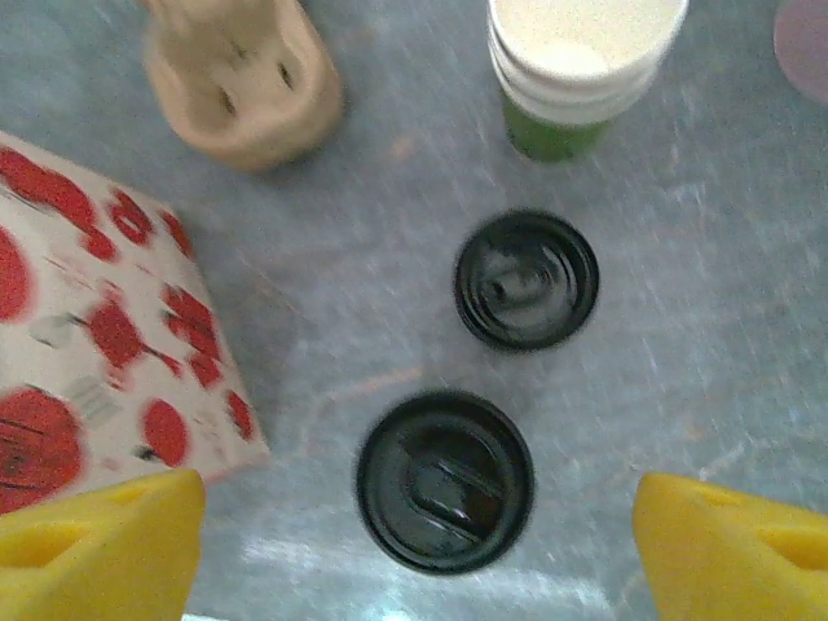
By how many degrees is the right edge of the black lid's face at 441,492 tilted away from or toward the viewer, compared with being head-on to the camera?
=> toward the viewer by 8 degrees
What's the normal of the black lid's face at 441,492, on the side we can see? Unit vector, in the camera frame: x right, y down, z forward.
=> [-0.18, -0.10, -0.98]
